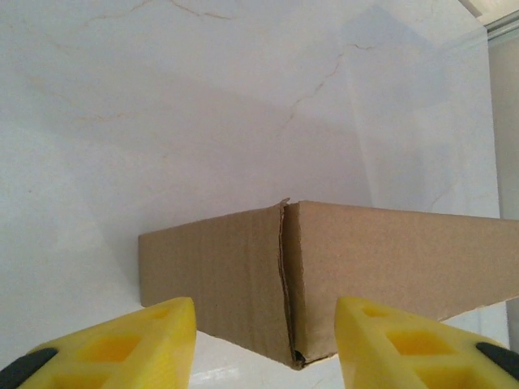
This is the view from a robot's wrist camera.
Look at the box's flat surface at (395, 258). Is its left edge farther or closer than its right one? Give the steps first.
Normal (right, down, forward): [0.61, -0.16, -0.78]
Result: Closer.
